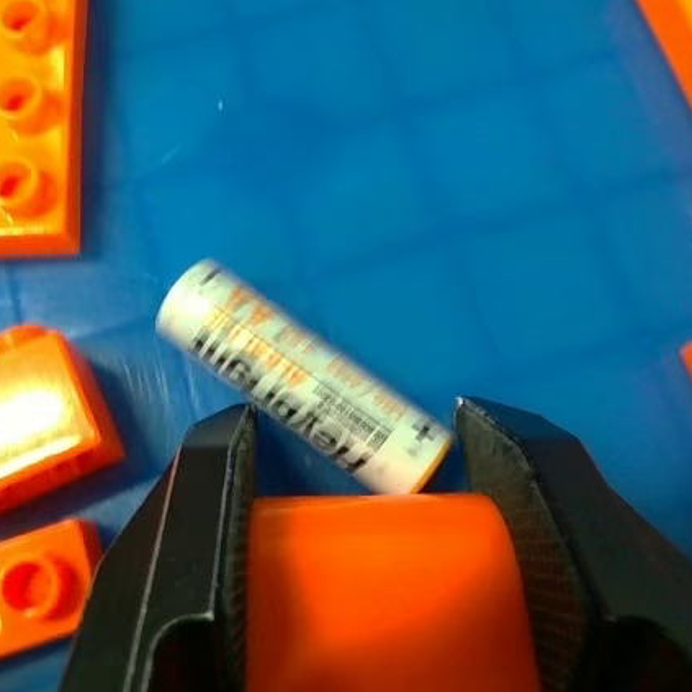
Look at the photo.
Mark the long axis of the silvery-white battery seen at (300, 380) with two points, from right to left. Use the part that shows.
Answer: (430, 476) and (173, 286)
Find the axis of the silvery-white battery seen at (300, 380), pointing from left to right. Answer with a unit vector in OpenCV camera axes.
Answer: [0.81, 0.58, -0.09]
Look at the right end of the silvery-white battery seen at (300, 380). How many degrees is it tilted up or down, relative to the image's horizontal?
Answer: 36 degrees down
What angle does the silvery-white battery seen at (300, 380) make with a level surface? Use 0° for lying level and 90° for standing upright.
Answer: 0 degrees
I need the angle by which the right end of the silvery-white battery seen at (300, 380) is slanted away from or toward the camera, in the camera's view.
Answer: 7 degrees toward
